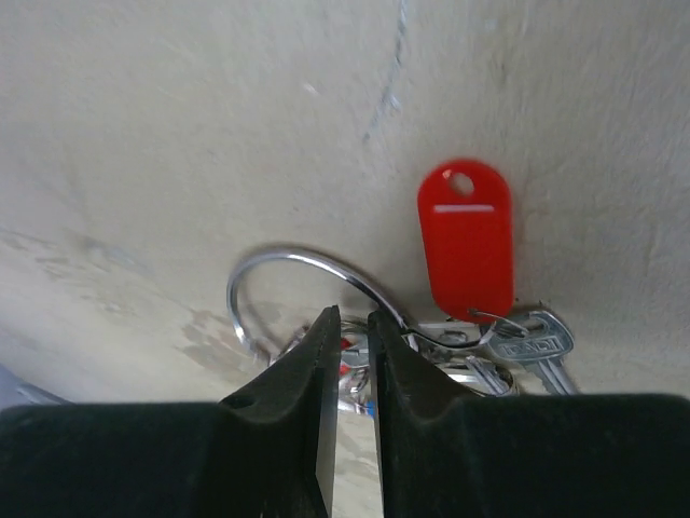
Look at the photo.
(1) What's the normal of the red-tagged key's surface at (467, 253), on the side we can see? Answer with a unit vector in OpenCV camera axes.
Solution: (-0.40, 0.65, -0.64)
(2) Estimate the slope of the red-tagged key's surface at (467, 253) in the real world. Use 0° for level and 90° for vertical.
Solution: 1 deg
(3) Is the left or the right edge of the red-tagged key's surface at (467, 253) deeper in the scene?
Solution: the left edge
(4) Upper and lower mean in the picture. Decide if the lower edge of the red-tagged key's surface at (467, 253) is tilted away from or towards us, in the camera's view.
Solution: away from us
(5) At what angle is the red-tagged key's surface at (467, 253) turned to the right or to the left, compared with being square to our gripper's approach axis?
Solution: 23 deg to the left
